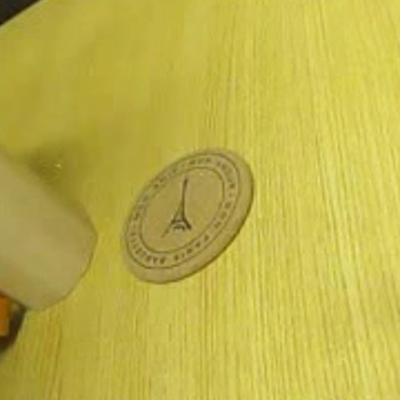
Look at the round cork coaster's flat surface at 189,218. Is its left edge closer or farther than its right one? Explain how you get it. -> Normal (right, down, forward): x=-0.60, y=-0.53, z=-0.60
Result: farther
